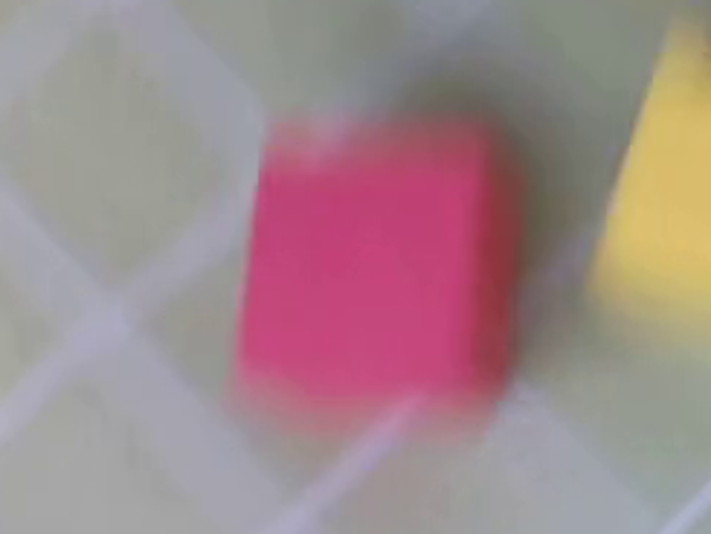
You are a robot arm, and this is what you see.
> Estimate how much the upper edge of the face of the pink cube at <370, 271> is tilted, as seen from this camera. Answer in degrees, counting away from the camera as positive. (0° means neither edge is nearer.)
3
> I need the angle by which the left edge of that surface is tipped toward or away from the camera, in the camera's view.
16 deg away from the camera.
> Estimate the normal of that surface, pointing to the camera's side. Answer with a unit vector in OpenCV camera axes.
x=-0.29, y=-0.04, z=-0.96
